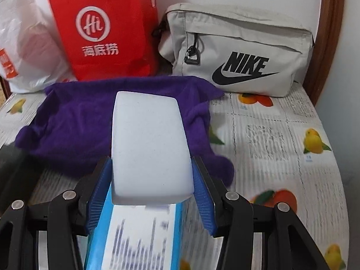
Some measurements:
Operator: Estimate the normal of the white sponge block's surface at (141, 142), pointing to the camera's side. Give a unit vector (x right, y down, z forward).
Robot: x=0.24, y=-0.57, z=-0.78
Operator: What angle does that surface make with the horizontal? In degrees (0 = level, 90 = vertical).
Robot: 14 deg
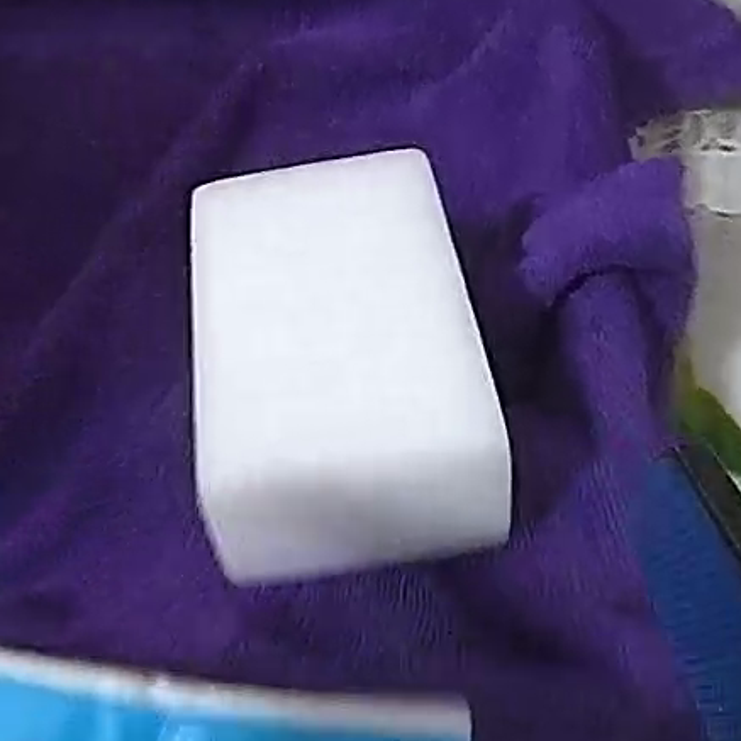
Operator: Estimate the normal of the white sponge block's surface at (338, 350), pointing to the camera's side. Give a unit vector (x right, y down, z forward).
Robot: x=-0.18, y=-0.54, z=-0.82
